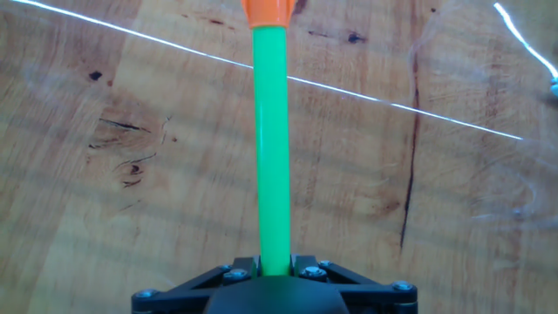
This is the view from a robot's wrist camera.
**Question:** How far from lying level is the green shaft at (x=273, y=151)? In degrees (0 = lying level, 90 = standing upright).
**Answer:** 18°

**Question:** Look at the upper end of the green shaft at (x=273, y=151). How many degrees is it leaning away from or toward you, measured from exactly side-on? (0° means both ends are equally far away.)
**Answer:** toward by 5°

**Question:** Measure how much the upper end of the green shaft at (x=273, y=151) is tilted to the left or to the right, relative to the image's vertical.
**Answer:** left by 2°

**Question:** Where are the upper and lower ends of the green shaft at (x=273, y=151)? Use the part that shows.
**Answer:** (x=269, y=27) and (x=277, y=275)

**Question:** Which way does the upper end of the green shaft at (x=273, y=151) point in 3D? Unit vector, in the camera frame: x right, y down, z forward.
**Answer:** (-0.03, -0.99, -0.10)

